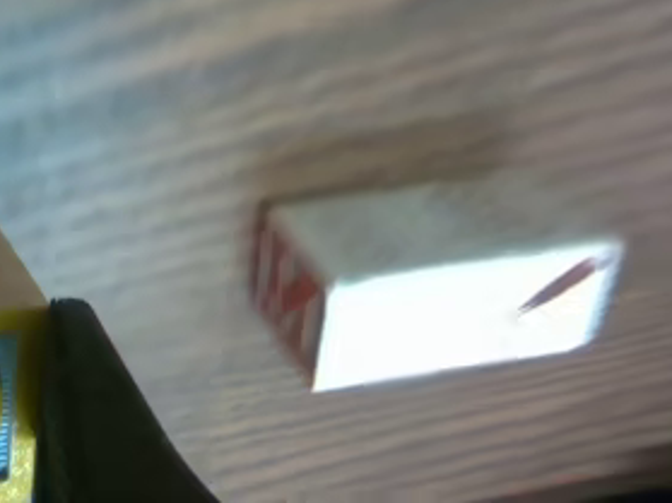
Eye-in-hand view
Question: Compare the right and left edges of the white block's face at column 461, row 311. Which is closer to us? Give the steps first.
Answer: Normal (right, down, forward): [0.48, 0.56, -0.67]
Result: Left.

